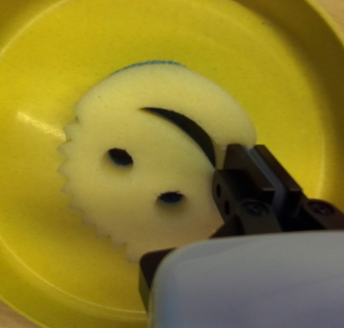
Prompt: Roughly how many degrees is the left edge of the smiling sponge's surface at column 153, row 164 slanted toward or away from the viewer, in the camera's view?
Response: away from the viewer by 7 degrees

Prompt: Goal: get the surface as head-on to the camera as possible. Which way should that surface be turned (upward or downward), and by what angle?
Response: turn it upward by 27 degrees

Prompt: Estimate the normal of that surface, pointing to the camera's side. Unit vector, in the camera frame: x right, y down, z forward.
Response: [-0.05, 0.45, -0.89]

